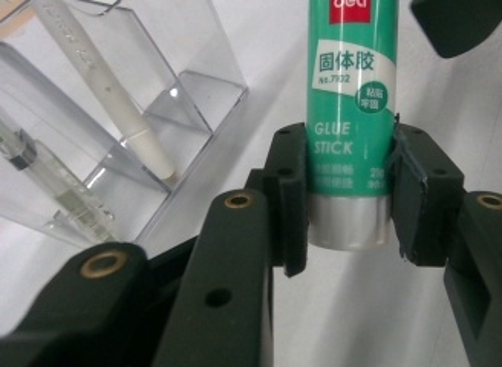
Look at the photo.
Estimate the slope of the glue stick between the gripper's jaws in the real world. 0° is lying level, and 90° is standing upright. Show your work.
Ends: lower (349, 250); upper (354, 0)
Axis, upper to lower (right, down, forward): [0.00, 1.00, 0.09]
Up: [-0.31, -0.49, -0.82]
Result: 34 degrees.
